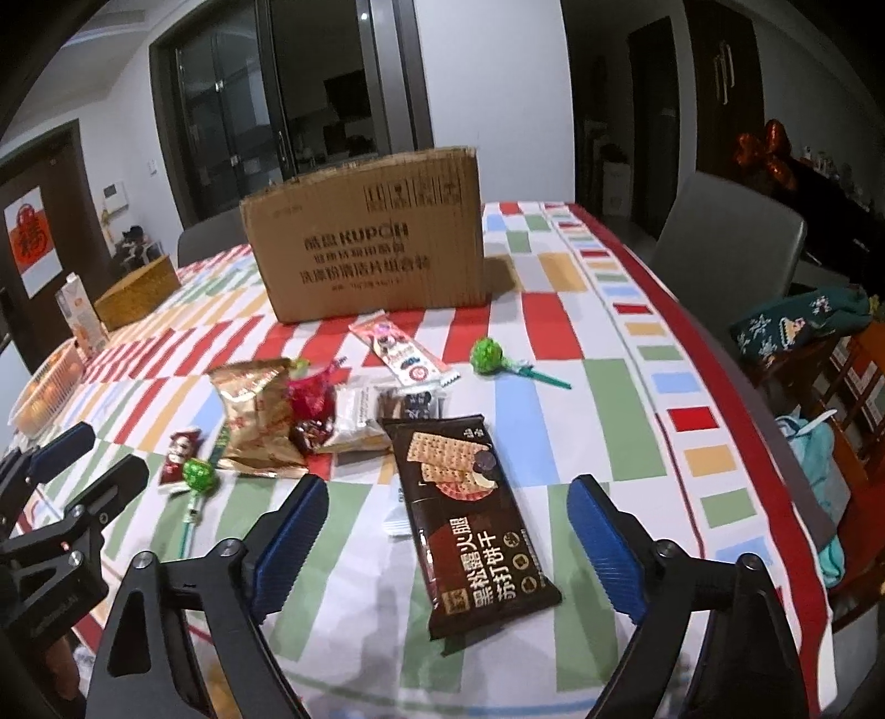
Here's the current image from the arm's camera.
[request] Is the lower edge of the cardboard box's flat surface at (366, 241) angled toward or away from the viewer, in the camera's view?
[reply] Away.
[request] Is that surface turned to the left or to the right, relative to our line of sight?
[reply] Left.
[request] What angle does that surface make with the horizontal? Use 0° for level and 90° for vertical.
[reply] 88 degrees.
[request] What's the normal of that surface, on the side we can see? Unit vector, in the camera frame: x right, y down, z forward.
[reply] [-0.08, 0.63, -0.77]
